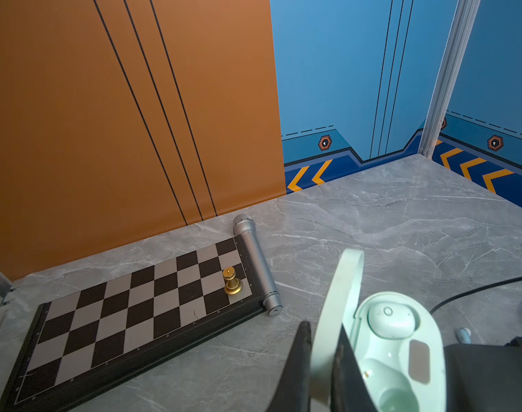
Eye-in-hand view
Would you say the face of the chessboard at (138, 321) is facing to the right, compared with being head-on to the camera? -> Nope.
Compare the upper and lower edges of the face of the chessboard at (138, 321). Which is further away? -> The upper edge.
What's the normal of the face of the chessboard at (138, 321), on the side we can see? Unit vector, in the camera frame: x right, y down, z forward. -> [-0.14, -0.79, -0.60]
